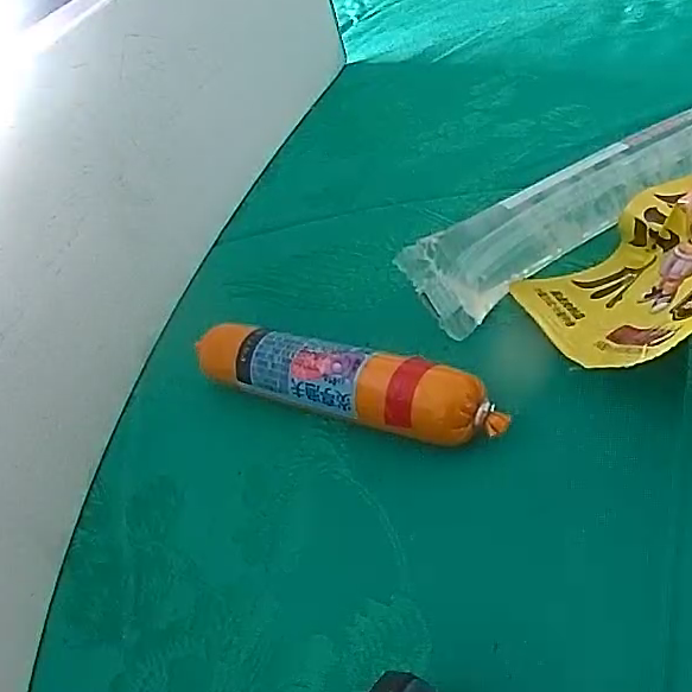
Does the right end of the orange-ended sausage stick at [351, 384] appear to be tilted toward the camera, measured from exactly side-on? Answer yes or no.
Yes.

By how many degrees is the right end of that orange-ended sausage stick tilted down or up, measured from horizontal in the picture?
14 degrees down.

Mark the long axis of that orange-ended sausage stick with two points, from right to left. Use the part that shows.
[509, 423] and [196, 345]

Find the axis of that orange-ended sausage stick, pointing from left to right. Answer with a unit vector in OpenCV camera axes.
(0.75, 0.16, -0.65)

